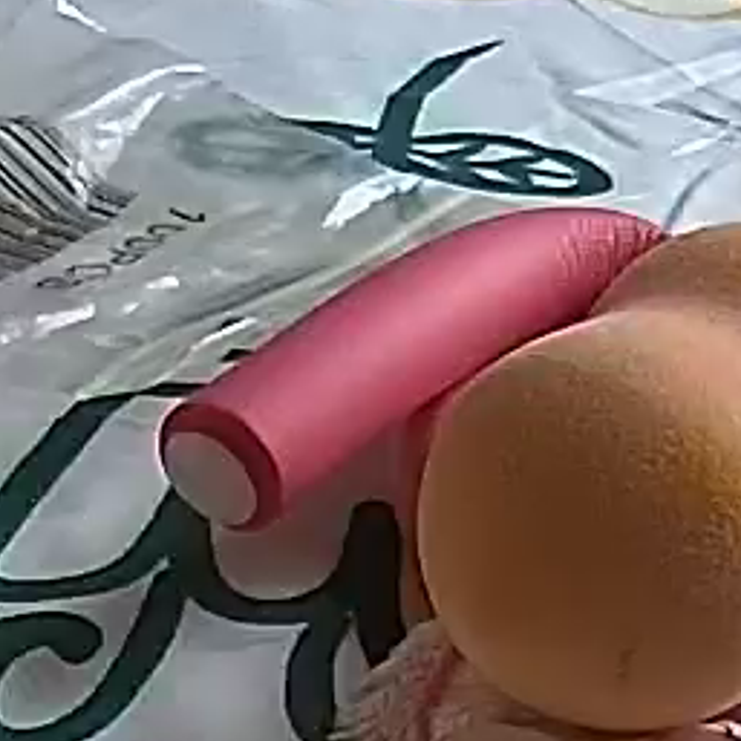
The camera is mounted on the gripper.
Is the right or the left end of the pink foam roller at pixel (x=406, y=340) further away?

Right

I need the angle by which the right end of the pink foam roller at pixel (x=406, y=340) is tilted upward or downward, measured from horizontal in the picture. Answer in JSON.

{"direction": "up", "degrees": 32}

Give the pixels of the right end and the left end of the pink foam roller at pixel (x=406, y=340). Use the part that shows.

(x=641, y=198) and (x=175, y=490)

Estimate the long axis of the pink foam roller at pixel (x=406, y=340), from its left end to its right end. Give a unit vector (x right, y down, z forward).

x=0.60, y=-0.40, z=0.69

